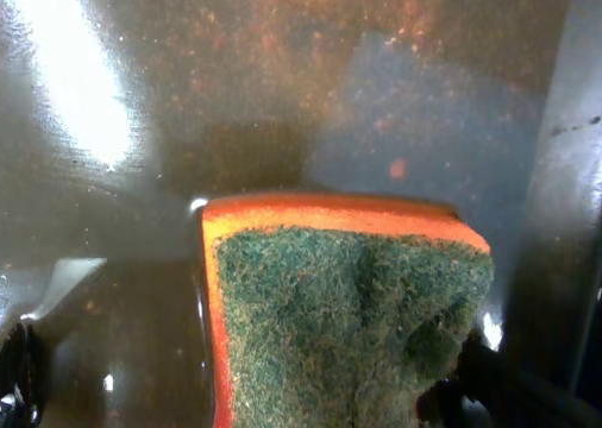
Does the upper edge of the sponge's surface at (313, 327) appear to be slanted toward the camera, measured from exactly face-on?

Yes.

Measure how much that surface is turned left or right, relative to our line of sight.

8° right.

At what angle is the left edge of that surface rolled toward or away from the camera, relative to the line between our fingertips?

3° away from the camera.

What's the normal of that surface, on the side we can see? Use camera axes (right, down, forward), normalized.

[0.10, 0.16, -0.98]

